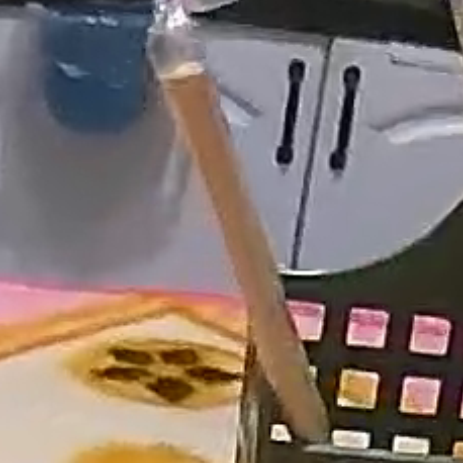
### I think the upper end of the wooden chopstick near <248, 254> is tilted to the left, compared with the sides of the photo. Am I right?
Yes.

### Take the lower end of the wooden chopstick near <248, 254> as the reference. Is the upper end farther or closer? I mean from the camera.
Closer.

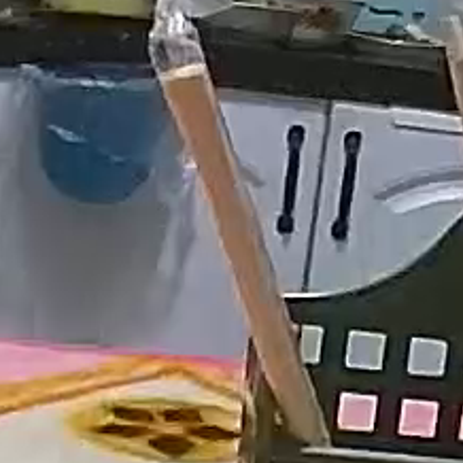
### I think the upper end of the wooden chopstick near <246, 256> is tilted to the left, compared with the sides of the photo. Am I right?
Yes.

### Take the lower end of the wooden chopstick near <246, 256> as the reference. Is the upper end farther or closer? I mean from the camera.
Closer.

